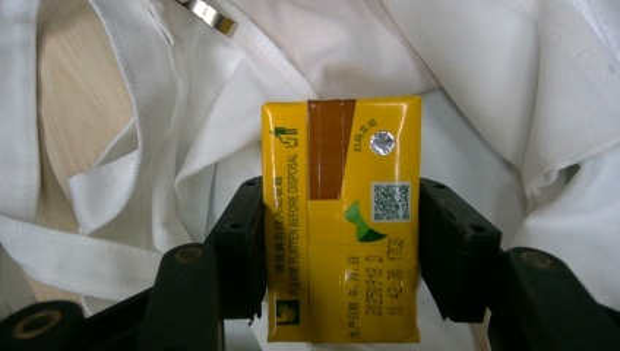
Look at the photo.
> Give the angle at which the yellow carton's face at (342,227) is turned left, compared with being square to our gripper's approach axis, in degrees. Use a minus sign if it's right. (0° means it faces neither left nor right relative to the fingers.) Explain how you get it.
Normal (right, down, forward): (-0.03, 0.10, -0.99)
Fingers: (-0.01, -0.31, 0.95)
Result: 2
